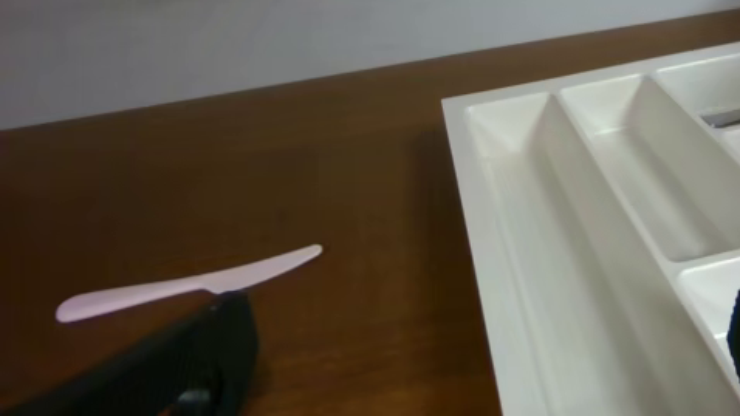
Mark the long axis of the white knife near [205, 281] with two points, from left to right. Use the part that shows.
[56, 312] and [323, 258]
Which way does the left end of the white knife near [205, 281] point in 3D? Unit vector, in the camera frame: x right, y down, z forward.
(-0.97, 0.18, 0.17)
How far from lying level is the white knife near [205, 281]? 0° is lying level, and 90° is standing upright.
1 degree
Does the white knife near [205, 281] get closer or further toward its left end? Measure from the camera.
further
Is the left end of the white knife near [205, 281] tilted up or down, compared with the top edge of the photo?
down
